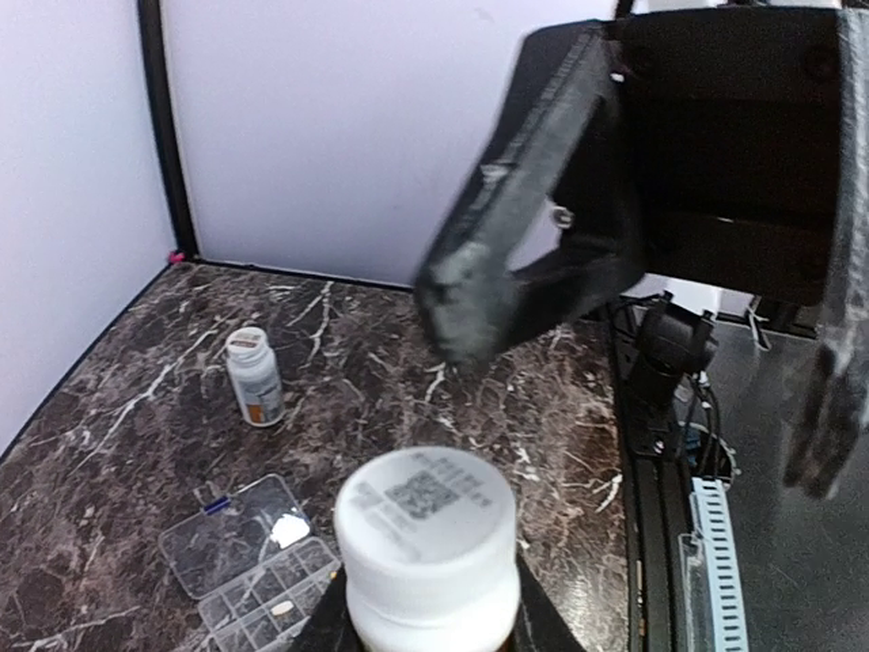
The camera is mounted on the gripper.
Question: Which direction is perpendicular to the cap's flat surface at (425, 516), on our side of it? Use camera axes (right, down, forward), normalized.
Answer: [0.00, -0.92, -0.40]

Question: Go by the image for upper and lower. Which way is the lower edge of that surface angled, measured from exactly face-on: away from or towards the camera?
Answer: towards

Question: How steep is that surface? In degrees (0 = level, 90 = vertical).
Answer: 16°

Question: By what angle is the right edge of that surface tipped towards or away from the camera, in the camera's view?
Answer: 0°

